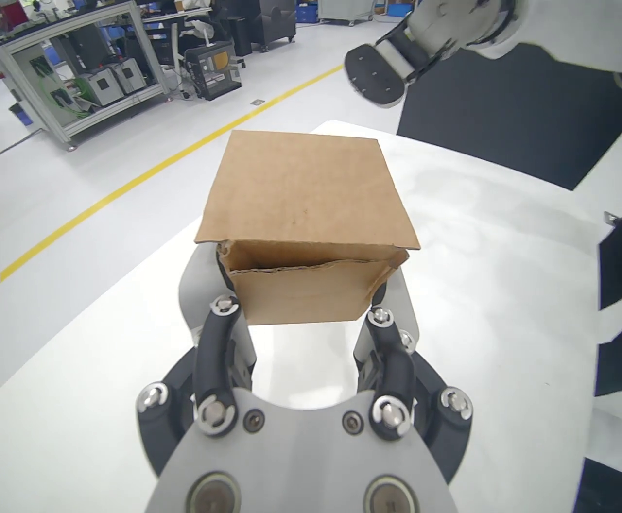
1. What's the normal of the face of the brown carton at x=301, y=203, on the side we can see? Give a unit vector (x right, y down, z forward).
x=0.09, y=-0.58, z=-0.81
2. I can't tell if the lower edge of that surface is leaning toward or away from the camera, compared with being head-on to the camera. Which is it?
toward
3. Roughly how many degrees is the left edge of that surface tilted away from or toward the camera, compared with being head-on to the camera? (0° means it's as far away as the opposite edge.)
5° toward
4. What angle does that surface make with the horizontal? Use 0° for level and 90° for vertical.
8°
